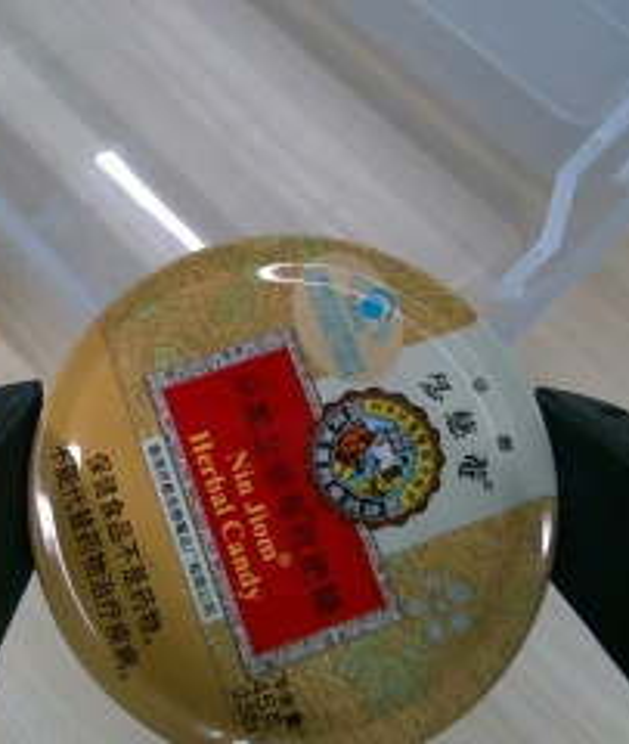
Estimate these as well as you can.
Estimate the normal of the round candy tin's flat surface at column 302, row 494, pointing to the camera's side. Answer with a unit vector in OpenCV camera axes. x=0.15, y=-0.19, z=-0.97
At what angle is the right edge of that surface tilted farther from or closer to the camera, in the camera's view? 8° farther
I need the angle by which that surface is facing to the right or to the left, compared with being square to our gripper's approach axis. 0°
